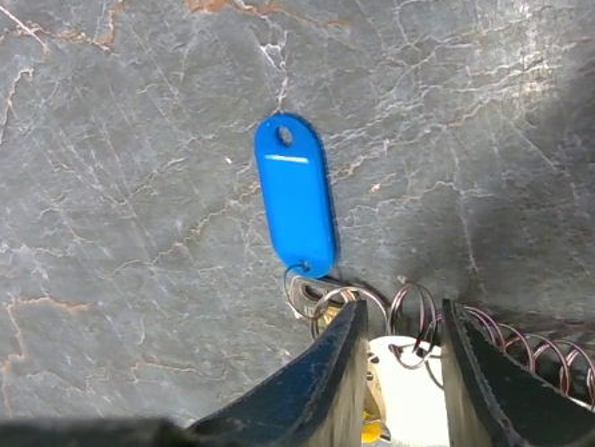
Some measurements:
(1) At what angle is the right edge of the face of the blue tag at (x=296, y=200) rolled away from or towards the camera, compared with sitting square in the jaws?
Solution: 26 deg towards the camera
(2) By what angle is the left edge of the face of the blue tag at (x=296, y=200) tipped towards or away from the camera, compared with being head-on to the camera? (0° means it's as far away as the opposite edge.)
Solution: 39 deg away from the camera
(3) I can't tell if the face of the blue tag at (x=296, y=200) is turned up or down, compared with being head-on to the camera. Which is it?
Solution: down
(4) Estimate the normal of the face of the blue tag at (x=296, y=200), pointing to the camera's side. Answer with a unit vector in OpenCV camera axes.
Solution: (-0.58, 0.41, -0.70)
